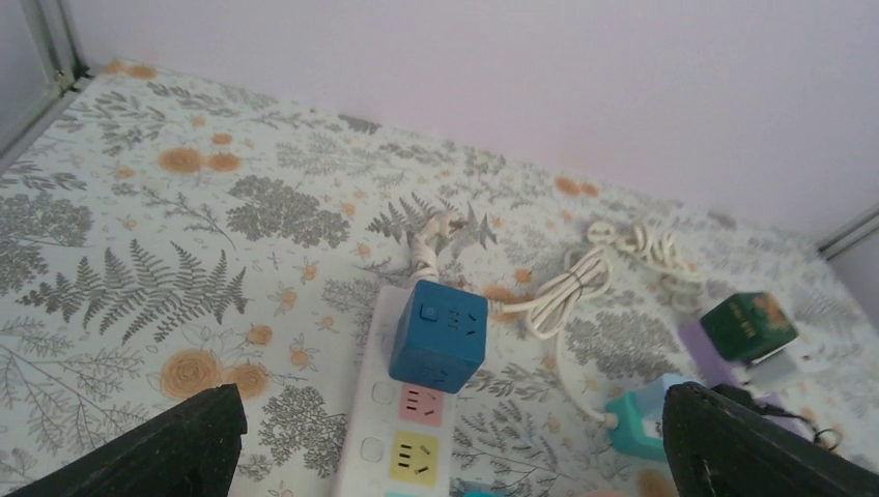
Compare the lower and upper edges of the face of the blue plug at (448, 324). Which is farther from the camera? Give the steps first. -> Normal (right, down, forward): x=0.30, y=-0.60, z=-0.74
Result: the upper edge
